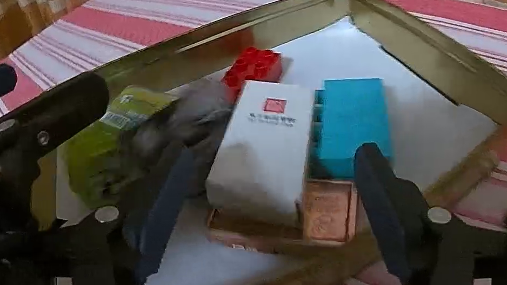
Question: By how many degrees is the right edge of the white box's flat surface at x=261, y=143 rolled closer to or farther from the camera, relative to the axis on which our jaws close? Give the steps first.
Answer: Normal (right, down, forward): (-0.16, -0.64, -0.75)
Line between the fingertips: (1.00, 0.01, -0.05)
Result: closer by 7°

